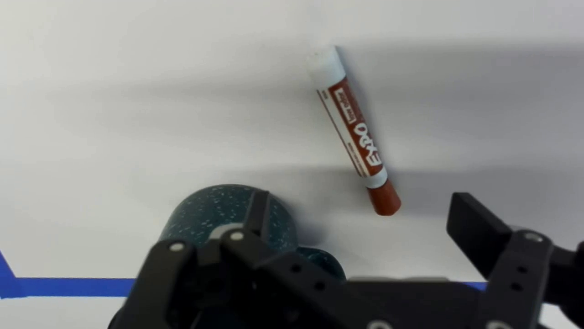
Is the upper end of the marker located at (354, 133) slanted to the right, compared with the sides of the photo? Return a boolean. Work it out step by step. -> Ends: upper (316, 50); lower (391, 214)
Result: False
